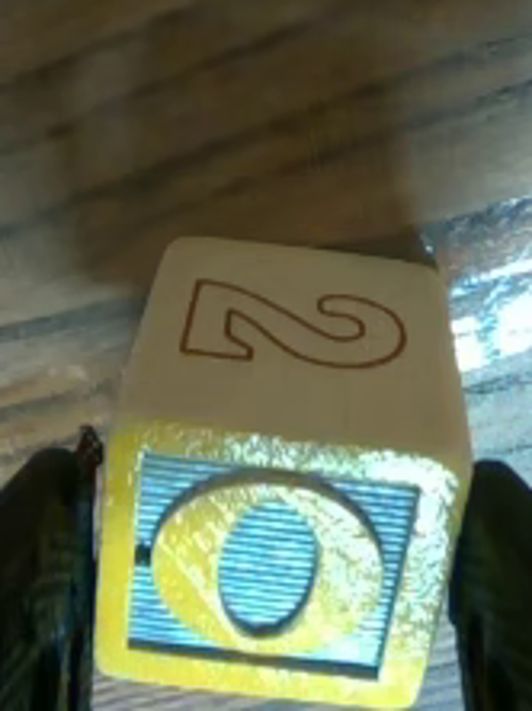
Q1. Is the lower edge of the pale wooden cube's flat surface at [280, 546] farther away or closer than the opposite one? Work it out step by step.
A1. Normal (right, down, forward): (-0.08, 0.48, -0.87)
Result: Farther away.

